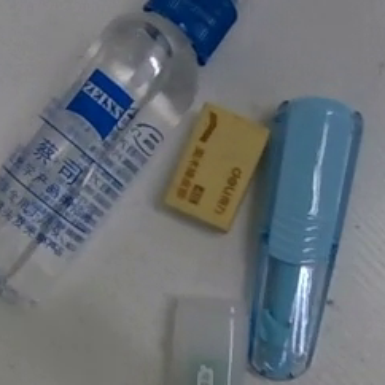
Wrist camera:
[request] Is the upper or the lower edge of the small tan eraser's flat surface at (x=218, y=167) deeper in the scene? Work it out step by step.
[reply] Normal (right, down, forward): [-0.05, -0.15, -0.99]
Result: the upper edge
